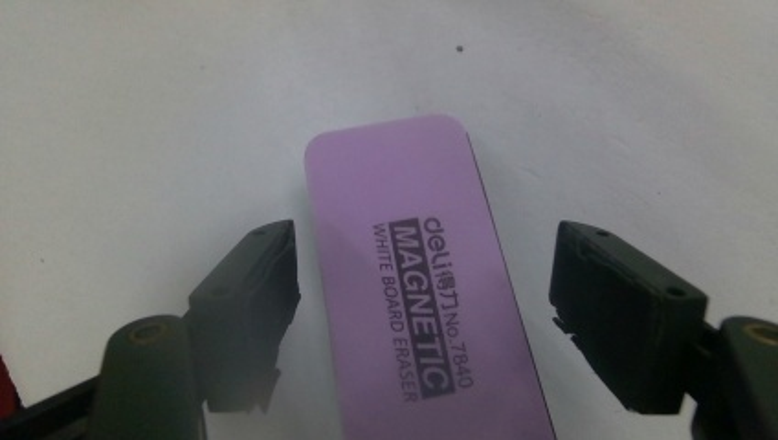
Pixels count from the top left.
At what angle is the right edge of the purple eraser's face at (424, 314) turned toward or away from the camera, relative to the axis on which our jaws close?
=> toward by 2 degrees
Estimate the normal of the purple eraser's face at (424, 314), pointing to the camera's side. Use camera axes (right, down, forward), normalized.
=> x=-0.02, y=-0.21, z=-0.98
